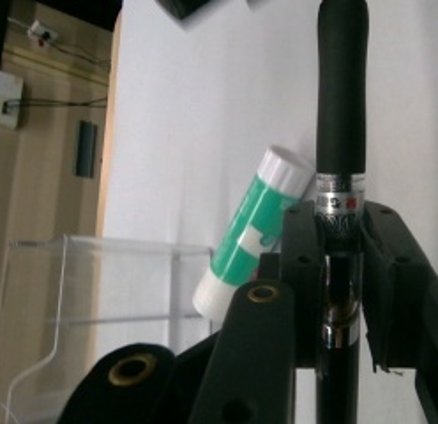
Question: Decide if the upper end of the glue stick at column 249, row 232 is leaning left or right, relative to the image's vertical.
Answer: Right.

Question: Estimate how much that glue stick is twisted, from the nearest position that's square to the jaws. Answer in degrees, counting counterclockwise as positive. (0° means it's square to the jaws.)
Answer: -30

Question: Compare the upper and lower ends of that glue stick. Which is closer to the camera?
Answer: Upper.

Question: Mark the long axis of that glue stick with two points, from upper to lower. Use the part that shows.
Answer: column 295, row 153 and column 201, row 314

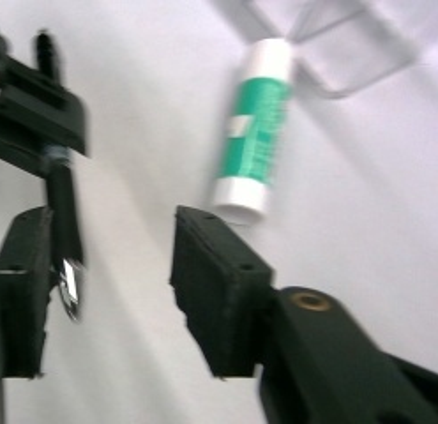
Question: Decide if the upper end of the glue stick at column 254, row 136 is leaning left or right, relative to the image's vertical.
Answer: Right.

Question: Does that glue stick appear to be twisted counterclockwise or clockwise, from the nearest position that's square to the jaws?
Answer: Clockwise.

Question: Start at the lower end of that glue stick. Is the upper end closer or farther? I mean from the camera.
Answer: Farther.

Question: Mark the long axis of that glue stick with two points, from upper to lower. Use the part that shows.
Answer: column 275, row 39 and column 235, row 224

